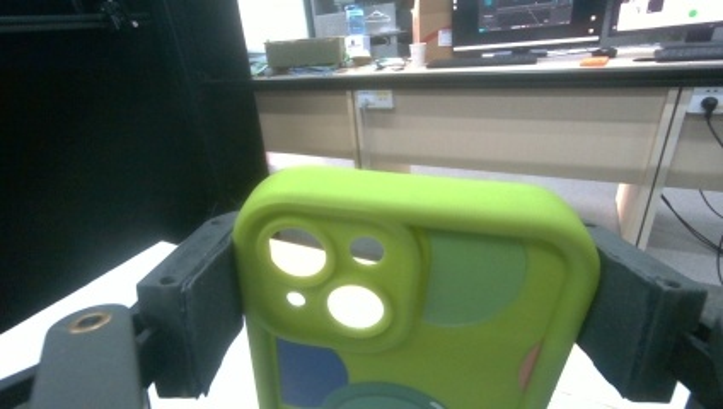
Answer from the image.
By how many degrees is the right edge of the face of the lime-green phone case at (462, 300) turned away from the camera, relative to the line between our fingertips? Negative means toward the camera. -7
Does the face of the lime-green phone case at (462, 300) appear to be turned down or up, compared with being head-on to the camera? Down.
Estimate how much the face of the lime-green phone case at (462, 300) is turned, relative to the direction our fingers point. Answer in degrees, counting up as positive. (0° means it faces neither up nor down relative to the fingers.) -2
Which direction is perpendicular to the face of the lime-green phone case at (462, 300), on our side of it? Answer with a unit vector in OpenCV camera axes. [-0.12, 0.34, -0.93]
